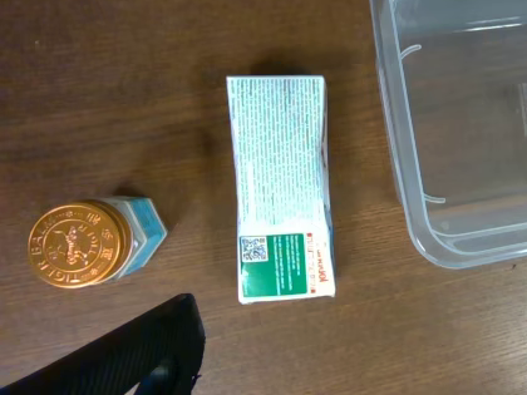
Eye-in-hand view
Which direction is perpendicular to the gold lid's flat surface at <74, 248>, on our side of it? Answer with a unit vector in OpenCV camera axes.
x=-0.20, y=0.04, z=-0.98
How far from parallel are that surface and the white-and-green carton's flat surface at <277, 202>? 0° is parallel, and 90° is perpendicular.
3 deg
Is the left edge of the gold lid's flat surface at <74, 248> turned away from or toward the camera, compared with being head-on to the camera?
away
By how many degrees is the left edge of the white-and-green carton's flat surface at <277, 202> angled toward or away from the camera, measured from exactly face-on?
7 deg away
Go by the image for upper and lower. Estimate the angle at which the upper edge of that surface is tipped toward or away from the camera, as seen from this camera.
5 deg toward
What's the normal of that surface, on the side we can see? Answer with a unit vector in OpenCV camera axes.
x=-0.16, y=0.07, z=-0.98
